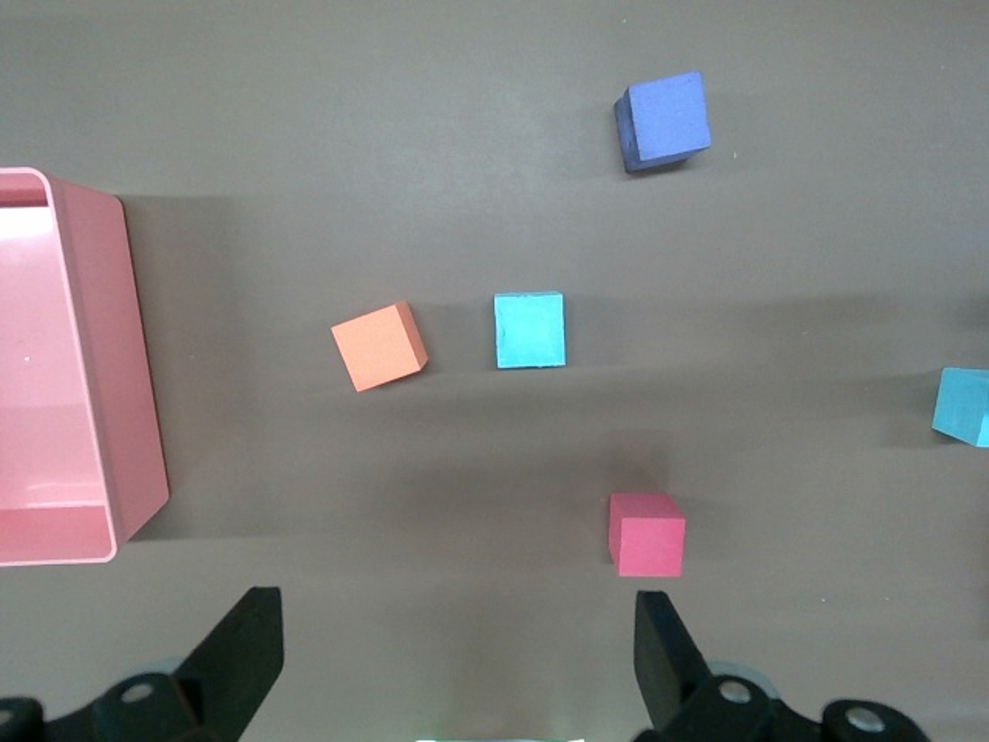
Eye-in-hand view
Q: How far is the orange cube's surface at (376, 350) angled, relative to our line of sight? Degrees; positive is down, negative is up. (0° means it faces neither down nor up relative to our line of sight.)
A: 8
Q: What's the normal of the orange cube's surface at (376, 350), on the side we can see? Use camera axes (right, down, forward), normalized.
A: x=-0.01, y=0.16, z=-0.99
